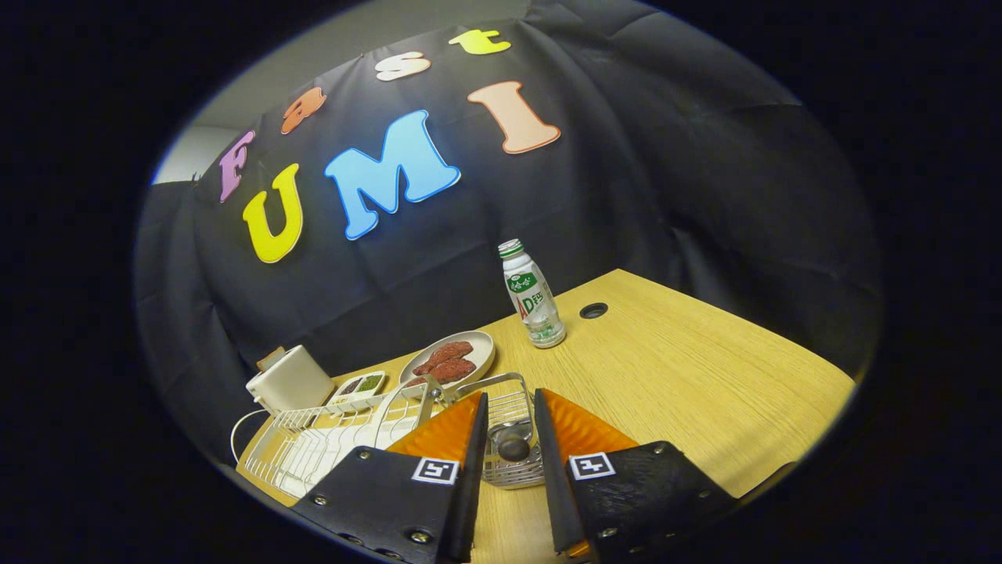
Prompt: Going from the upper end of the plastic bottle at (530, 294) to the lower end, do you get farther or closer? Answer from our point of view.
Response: Farther

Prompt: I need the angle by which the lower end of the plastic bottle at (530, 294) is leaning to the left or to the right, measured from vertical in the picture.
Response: 22 degrees right

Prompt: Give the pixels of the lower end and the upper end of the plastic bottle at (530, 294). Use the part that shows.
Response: (551, 347) and (508, 241)

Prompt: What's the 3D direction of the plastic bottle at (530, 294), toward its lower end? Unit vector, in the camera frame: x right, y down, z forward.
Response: [0.35, 0.92, 0.18]

